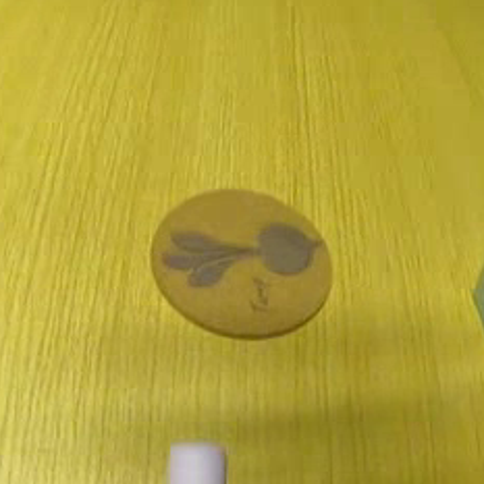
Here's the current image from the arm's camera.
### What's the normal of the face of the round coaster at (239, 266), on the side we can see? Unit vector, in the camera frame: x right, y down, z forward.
(0.15, -0.60, -0.79)

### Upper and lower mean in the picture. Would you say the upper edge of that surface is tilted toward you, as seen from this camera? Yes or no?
No.

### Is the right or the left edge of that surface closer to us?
The left edge.

